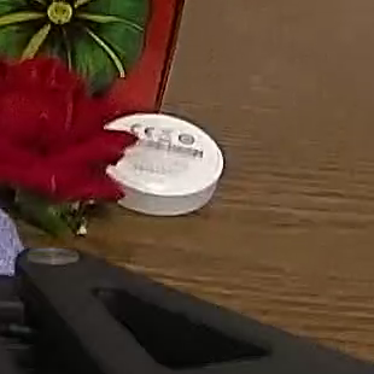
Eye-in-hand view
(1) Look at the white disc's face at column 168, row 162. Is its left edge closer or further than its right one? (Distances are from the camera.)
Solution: closer
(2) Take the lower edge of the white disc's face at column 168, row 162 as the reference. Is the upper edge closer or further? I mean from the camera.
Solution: further
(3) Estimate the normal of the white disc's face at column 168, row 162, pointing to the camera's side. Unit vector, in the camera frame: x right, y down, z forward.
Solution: (0.28, -0.73, -0.62)
